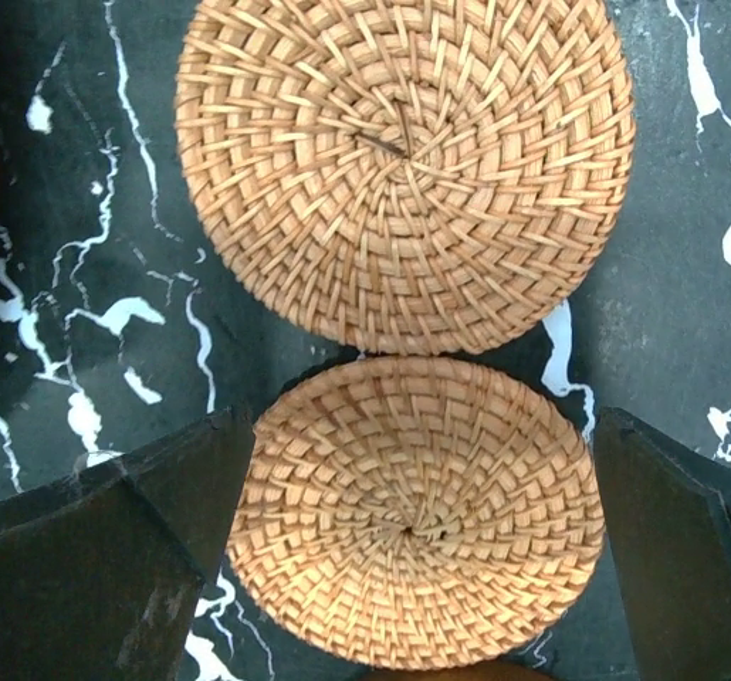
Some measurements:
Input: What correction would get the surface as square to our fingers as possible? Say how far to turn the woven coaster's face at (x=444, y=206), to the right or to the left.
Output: 0 deg.
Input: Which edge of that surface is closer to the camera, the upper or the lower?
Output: Upper.
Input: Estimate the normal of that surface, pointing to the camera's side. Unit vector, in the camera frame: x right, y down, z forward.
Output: x=-0.12, y=0.36, z=-0.93
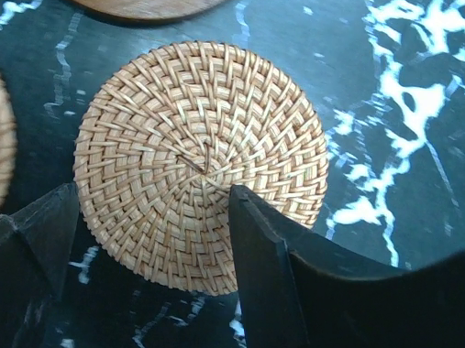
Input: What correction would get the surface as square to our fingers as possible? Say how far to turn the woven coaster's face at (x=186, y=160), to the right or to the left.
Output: Turn it left by 1 deg.
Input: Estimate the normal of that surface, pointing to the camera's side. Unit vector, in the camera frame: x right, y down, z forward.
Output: x=0.18, y=0.18, z=-0.97
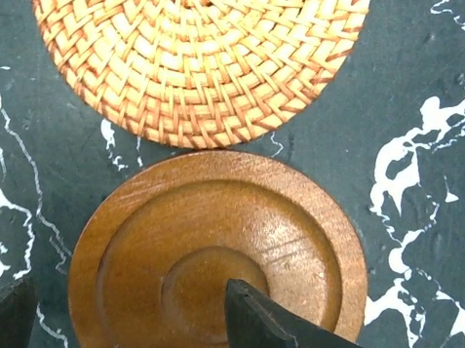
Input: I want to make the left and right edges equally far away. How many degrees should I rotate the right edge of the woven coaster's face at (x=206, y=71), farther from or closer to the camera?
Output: Turn it closer to the camera by 4 deg.
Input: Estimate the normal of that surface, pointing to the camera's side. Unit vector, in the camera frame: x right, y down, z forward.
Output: x=0.12, y=0.13, z=-0.98
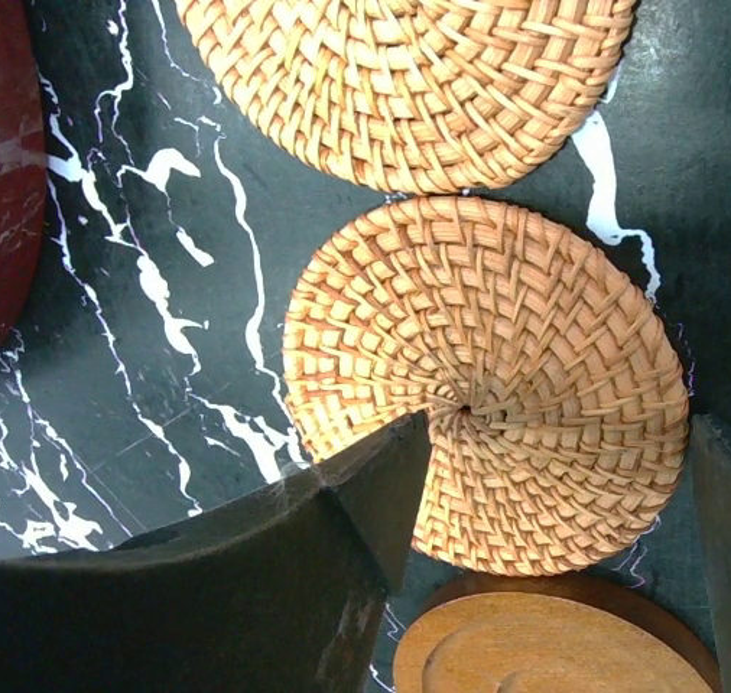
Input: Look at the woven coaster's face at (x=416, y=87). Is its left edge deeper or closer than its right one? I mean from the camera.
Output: Deeper.
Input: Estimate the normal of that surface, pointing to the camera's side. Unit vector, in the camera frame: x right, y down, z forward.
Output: x=-0.49, y=0.42, z=-0.76
